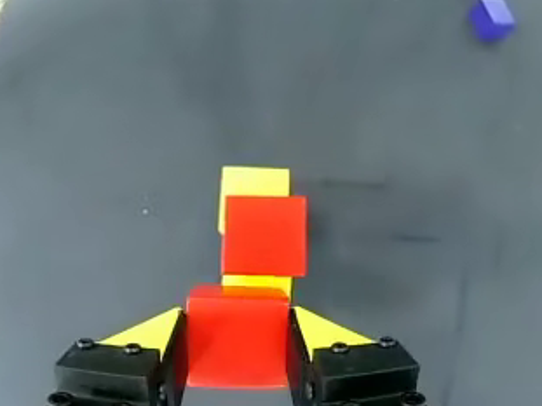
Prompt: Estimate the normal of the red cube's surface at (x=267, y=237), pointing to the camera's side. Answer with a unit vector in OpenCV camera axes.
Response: x=0.02, y=-0.14, z=-0.99

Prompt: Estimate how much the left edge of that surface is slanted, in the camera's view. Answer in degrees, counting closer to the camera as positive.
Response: 0

